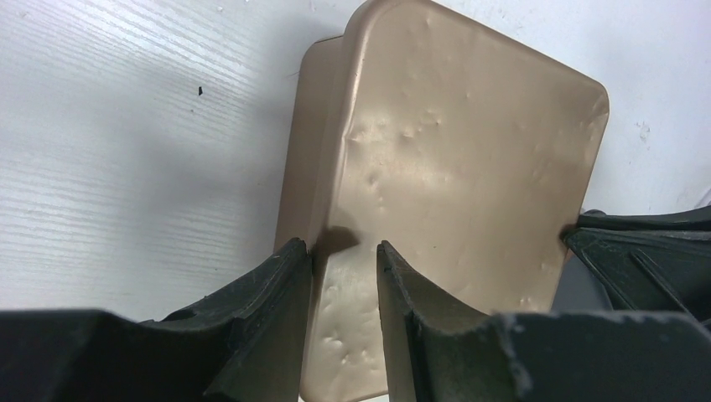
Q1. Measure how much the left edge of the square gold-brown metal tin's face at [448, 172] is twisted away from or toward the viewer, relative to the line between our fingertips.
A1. 29° toward

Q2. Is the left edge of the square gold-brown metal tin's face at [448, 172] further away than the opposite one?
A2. No

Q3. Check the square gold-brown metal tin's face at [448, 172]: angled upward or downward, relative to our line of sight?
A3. Down

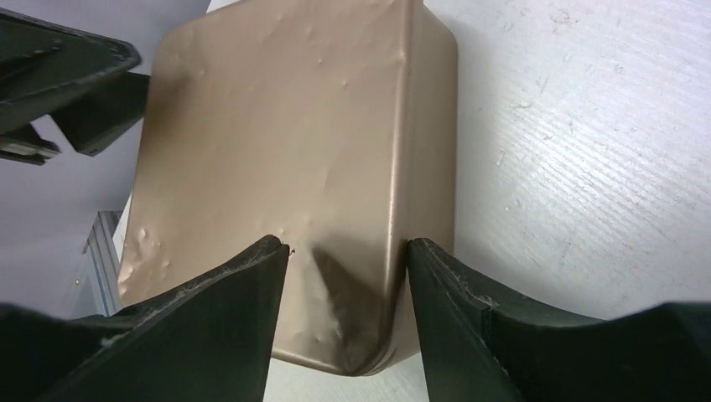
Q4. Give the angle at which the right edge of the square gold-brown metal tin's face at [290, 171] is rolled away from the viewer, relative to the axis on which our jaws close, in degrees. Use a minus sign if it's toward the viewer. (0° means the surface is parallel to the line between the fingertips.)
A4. -30

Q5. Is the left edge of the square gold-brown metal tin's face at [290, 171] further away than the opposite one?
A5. Yes

